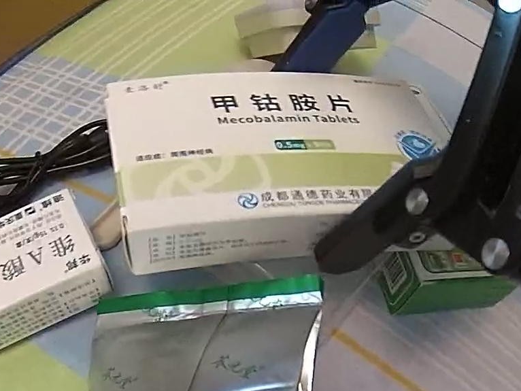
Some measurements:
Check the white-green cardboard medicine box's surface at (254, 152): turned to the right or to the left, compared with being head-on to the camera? Right.
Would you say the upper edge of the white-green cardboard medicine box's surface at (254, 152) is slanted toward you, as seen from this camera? No.
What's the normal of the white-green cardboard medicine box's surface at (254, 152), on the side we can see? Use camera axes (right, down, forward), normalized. [0.14, -0.63, -0.76]
